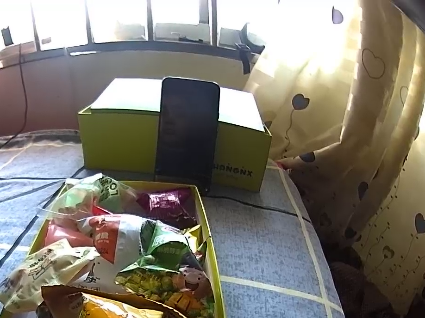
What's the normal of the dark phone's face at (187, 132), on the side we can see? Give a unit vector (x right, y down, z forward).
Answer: x=0.00, y=0.00, z=-1.00
